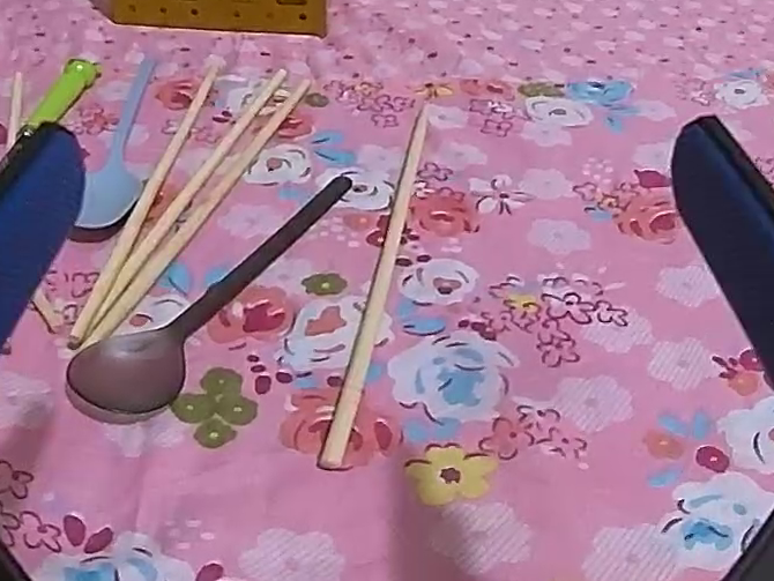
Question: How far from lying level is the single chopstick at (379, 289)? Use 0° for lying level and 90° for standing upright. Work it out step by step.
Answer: Ends: upper (426, 103); lower (328, 470)
Axis, lower to upper (right, down, forward): (0.17, -0.70, 0.70)
Up: (0.04, -0.71, -0.70)
Result: 0 degrees

